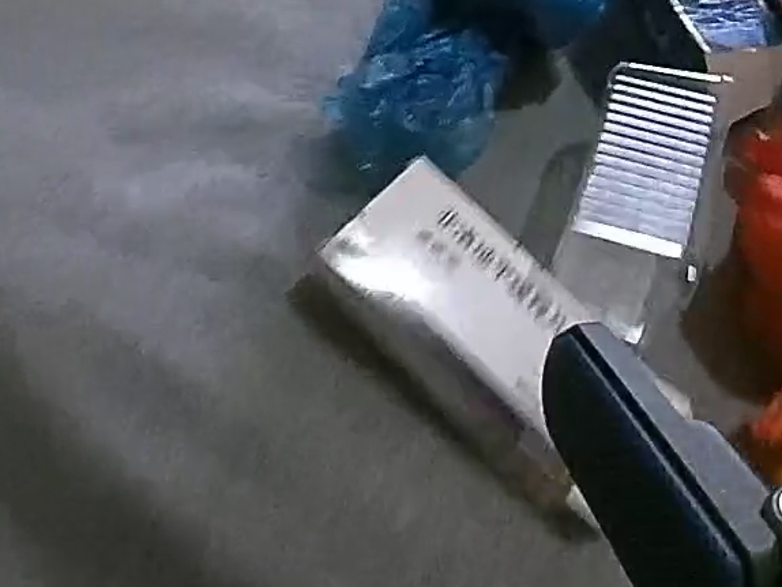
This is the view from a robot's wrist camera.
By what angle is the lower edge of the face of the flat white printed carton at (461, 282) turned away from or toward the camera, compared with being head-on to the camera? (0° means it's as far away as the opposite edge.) Toward by 18 deg
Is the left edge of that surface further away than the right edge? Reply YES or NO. NO
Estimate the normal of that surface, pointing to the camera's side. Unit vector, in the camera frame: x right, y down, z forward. [0.24, -0.28, -0.93]
